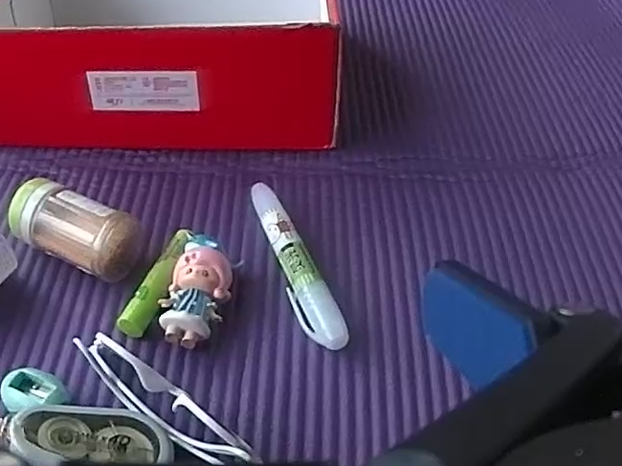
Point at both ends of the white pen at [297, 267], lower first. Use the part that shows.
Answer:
[336, 352] and [257, 182]
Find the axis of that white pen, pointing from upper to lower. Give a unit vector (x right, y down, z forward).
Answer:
(0.35, 0.69, -0.64)
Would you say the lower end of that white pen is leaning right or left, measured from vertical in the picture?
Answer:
Right.
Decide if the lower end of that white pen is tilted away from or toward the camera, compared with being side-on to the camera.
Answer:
Toward.
